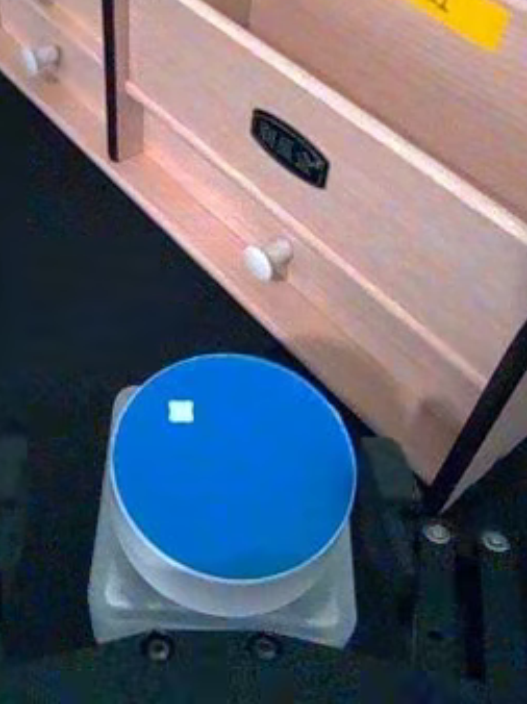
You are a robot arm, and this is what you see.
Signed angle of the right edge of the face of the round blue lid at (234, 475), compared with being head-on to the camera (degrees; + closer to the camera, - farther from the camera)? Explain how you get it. Normal (right, down, forward): [0.11, -0.57, -0.81]
Result: -5
